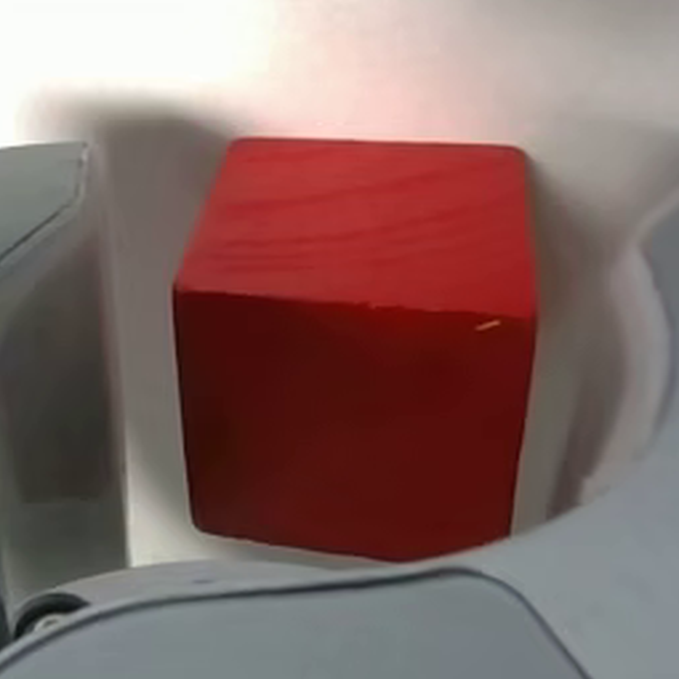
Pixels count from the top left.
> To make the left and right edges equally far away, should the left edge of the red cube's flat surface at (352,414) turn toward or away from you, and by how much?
Turn it 7° toward me
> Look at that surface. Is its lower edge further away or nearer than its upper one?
Further away
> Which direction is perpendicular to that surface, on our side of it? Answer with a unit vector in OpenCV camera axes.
(-0.10, 0.55, -0.83)
